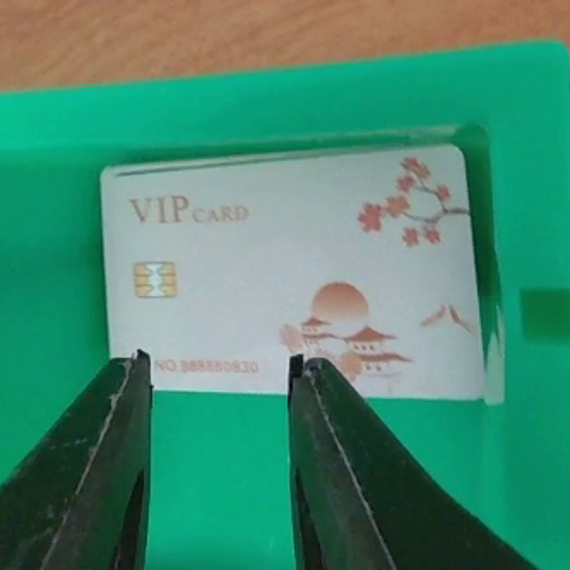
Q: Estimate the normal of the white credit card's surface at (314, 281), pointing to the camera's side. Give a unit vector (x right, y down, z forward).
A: [-0.26, 0.22, -0.94]
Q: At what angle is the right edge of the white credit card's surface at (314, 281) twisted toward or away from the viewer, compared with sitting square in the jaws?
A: 20° toward the viewer
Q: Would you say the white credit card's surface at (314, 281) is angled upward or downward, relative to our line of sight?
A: downward
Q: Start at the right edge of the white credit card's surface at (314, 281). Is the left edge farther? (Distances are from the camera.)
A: yep
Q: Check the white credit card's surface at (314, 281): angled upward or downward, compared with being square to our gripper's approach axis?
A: upward
